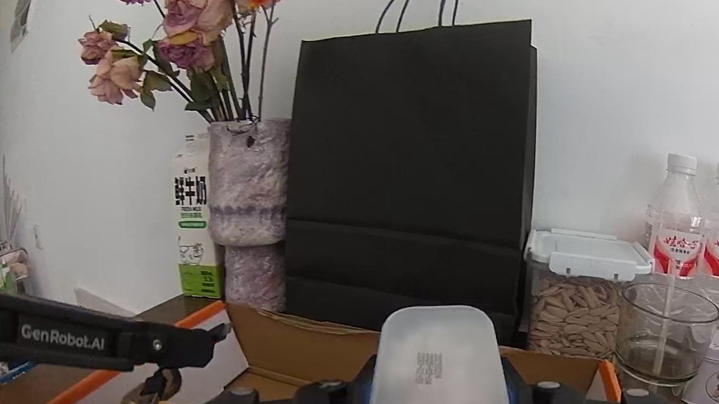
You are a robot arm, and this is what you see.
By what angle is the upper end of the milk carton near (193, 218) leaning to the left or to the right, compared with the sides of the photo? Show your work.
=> Ends: upper (187, 134); lower (205, 301)
Result: To the left by 6°
